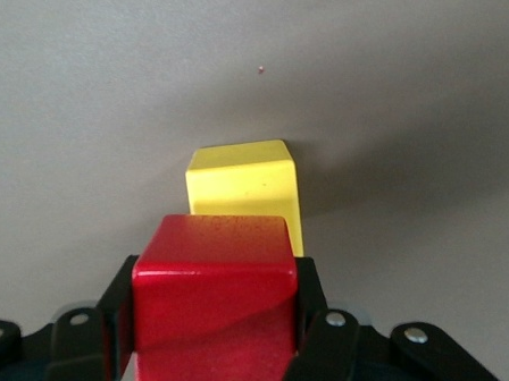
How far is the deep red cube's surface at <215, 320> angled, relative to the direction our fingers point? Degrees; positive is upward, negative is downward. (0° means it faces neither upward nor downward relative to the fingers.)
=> 0
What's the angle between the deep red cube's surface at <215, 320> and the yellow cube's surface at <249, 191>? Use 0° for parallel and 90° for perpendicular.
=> 1 degree
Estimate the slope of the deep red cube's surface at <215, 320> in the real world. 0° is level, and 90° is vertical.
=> 3 degrees
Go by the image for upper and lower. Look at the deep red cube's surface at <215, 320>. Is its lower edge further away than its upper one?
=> yes
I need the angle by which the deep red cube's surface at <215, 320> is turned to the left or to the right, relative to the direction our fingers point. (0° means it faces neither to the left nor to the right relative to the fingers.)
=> 1 degree right
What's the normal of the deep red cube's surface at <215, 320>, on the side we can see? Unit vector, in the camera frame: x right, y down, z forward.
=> (0.04, 0.26, -0.96)
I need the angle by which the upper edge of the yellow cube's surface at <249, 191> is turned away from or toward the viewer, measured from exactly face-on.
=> 16 degrees toward
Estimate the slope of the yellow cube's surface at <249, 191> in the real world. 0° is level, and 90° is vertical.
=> 3 degrees
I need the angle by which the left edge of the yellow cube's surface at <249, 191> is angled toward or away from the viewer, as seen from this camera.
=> 1 degree toward
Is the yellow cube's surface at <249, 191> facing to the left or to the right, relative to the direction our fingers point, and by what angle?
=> 1 degree right
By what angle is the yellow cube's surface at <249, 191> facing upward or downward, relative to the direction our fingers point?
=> 1 degree down
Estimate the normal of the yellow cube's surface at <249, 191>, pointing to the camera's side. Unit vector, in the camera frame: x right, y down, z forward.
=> (0.03, 0.27, -0.96)
